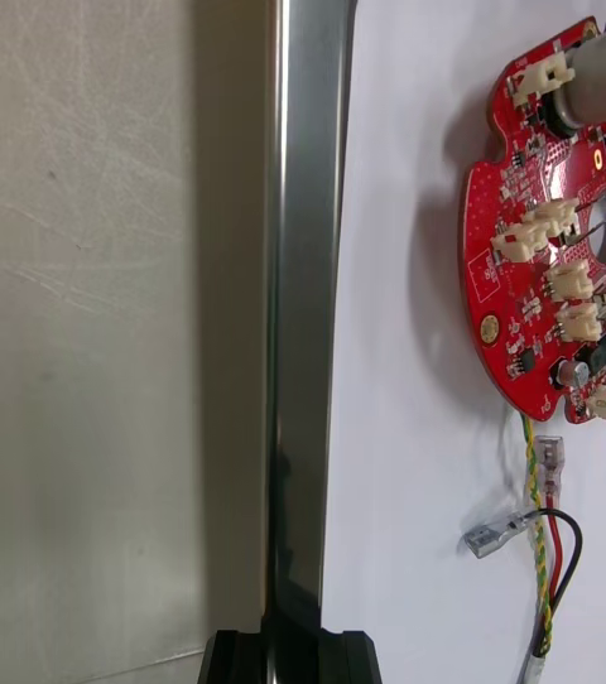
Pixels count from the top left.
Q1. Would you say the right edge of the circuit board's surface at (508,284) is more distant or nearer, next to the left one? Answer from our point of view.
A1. More distant

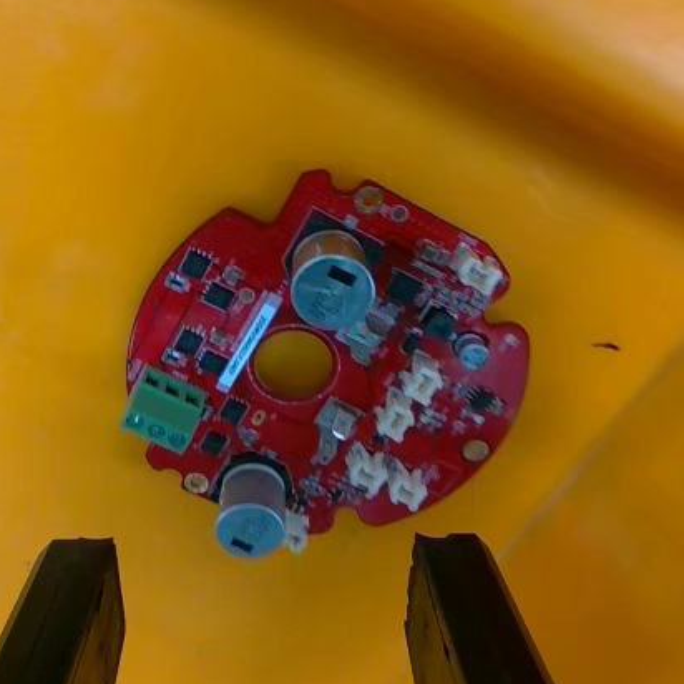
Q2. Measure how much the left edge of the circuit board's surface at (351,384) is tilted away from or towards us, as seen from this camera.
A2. 5° towards us

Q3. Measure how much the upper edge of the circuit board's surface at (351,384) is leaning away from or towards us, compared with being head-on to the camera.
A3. 33° towards us

